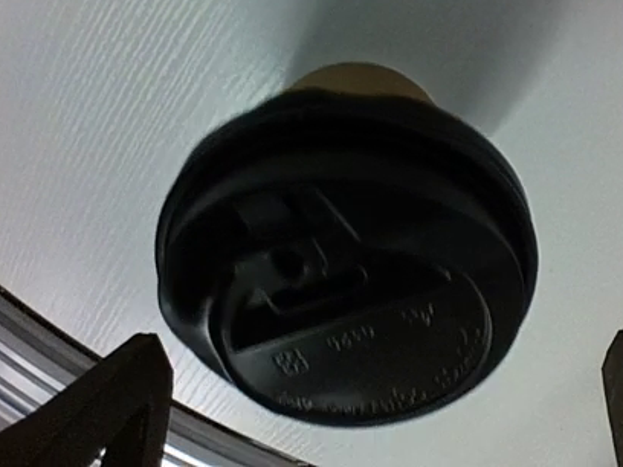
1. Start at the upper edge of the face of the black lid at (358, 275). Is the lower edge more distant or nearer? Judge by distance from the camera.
More distant.
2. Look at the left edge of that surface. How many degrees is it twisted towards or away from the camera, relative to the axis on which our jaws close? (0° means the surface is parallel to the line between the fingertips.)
3 degrees towards the camera.
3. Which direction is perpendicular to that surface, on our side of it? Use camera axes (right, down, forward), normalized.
x=-0.07, y=0.49, z=-0.87
